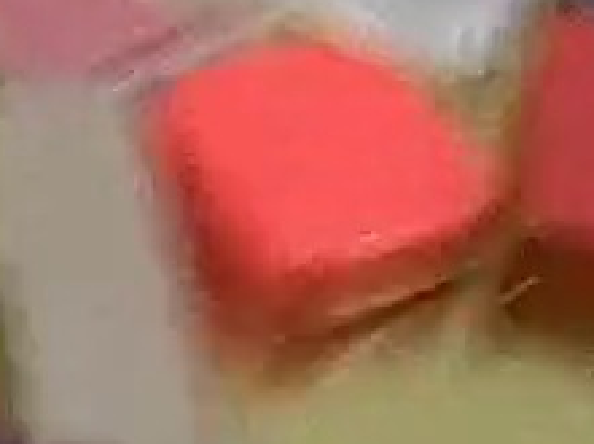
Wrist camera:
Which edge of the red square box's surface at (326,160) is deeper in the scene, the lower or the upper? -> The upper edge
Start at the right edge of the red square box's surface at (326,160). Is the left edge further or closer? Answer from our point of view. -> Closer
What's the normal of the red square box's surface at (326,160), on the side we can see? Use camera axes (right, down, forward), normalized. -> x=0.21, y=-0.64, z=-0.74
